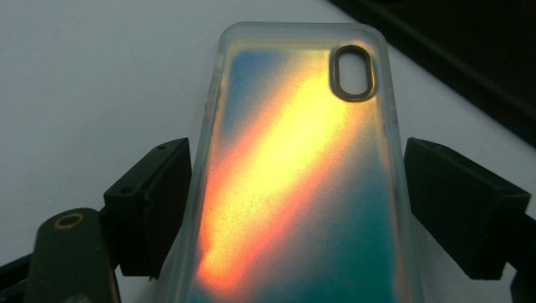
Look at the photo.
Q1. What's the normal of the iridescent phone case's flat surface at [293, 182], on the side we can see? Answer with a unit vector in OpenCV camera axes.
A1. x=-0.06, y=-0.37, z=-0.93

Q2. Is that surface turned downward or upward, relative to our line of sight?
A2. Up.

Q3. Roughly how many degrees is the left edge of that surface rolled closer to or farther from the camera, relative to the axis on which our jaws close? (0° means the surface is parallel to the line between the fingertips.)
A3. 4 degrees farther.

